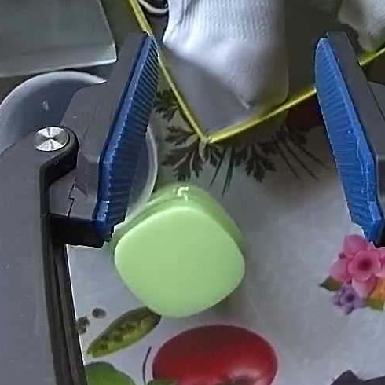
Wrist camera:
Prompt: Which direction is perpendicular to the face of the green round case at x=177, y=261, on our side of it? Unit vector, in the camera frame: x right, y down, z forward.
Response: (0.03, 0.19, -0.98)

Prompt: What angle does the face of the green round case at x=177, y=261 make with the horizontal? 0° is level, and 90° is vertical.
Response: 0 deg

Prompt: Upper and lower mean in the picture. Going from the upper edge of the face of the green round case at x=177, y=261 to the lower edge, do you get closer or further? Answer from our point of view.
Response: further

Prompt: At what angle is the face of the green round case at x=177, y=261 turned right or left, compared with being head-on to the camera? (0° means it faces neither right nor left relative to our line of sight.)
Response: 0 deg

